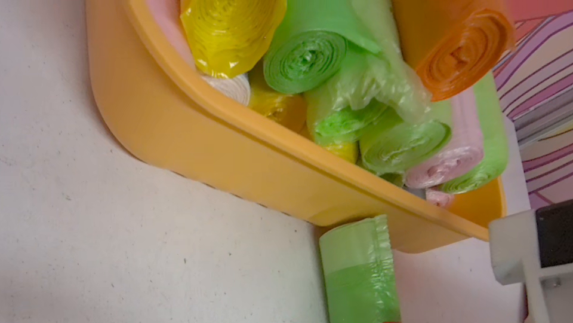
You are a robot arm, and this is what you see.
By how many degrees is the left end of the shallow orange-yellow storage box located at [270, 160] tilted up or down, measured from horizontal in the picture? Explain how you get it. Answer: Ends: left [71, 71]; right [475, 253]
Result: up by 24 degrees
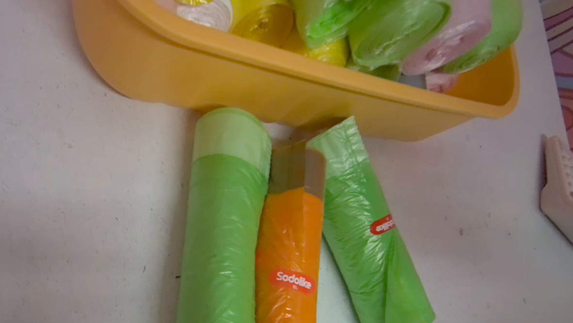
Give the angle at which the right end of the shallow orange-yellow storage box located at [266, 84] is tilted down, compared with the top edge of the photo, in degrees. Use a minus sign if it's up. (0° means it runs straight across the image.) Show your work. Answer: Ends: right [498, 133]; left [73, 43]
Result: 12
